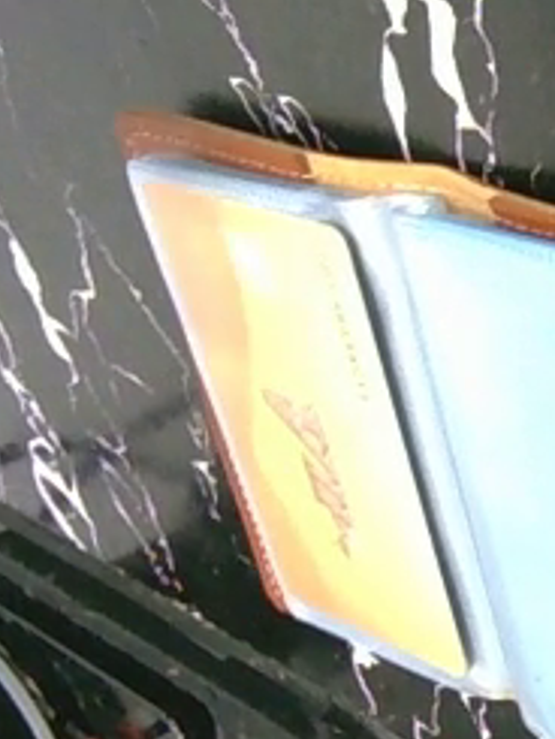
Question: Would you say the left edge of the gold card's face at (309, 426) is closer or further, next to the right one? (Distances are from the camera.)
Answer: Further.

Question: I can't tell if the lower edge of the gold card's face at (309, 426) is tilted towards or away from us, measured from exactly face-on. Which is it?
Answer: Away.

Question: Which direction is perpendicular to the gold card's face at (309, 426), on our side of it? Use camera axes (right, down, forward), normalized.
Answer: [-0.83, 0.38, -0.40]

